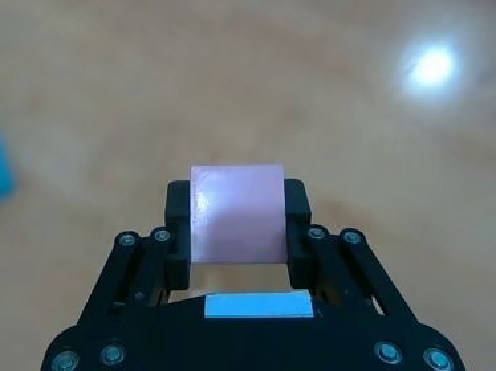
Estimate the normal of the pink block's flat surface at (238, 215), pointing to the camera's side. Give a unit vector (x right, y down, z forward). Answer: x=0.06, y=-0.14, z=-0.99
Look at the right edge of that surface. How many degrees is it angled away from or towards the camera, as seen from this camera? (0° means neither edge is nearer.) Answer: 2 deg away
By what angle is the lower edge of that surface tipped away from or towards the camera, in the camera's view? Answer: 5 deg towards
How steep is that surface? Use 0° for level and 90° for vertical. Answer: 6 deg
